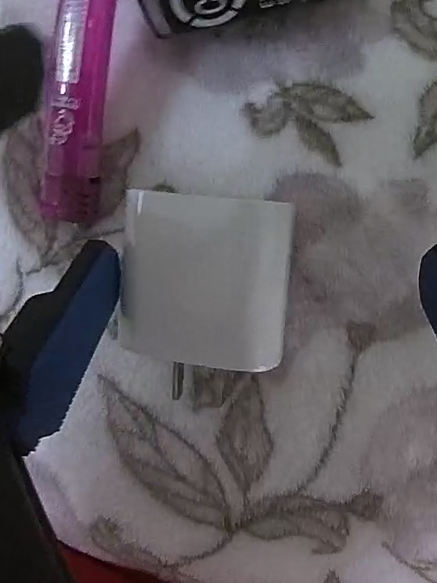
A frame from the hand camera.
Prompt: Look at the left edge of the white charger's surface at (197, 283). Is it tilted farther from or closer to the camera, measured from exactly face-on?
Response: Farther

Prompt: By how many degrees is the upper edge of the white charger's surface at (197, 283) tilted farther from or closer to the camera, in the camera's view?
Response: 8 deg closer

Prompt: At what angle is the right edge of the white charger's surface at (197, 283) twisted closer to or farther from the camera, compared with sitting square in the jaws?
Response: 5 deg closer

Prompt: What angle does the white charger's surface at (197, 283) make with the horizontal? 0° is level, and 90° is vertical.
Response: 3 deg

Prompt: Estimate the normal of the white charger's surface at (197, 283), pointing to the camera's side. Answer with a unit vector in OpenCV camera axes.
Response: x=-0.17, y=0.16, z=-0.97

